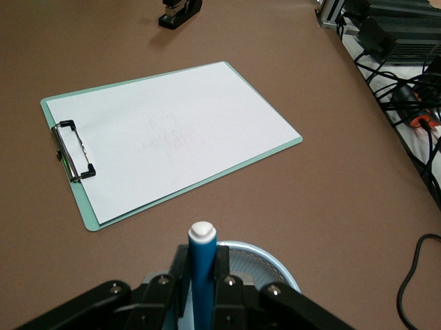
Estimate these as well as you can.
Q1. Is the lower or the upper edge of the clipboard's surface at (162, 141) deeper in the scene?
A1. upper

